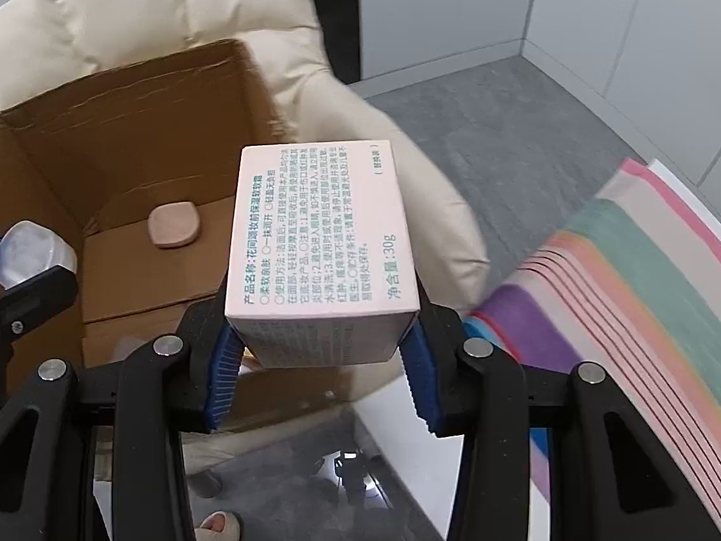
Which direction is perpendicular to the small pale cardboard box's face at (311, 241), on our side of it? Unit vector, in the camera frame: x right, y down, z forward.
(0.03, -0.38, -0.93)
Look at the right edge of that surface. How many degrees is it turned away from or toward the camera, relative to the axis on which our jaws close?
toward by 4°
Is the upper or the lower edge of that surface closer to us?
lower
